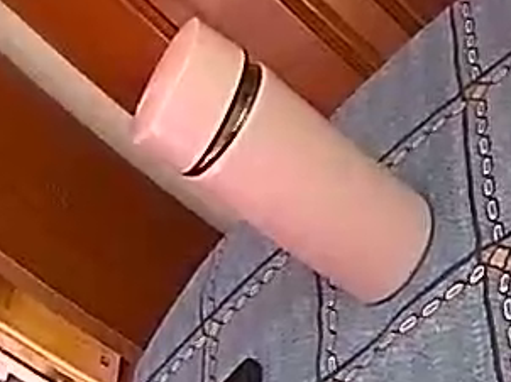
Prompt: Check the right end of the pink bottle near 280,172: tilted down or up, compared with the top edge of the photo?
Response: Down.

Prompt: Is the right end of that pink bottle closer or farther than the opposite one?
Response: Farther.

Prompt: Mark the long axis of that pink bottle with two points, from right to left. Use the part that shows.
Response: 414,270 and 153,69

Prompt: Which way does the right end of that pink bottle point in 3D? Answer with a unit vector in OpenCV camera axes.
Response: [0.77, 0.51, 0.39]

